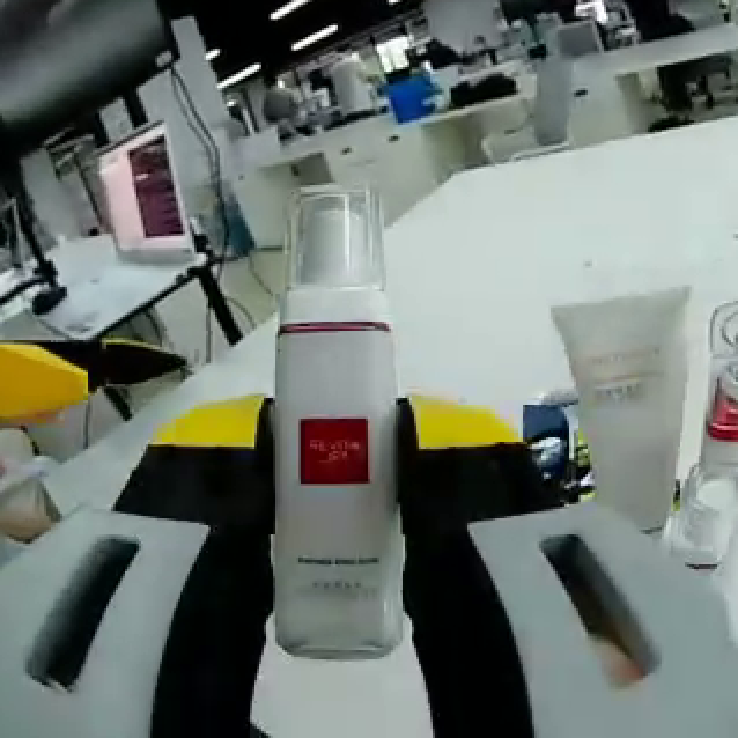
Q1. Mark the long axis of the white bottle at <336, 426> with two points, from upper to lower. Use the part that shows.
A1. <331, 188> and <342, 657>

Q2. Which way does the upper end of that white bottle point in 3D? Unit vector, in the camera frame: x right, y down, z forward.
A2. (-0.05, -0.98, 0.21)

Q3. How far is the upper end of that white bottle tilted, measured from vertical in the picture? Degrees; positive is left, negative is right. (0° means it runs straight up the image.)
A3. 1

